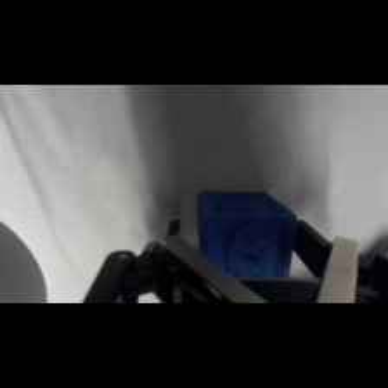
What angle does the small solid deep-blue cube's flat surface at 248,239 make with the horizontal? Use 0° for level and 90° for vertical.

2°.

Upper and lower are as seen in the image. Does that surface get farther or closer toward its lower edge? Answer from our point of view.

Farther.

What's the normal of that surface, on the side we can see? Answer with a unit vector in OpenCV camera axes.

[-0.03, 0.20, -0.98]

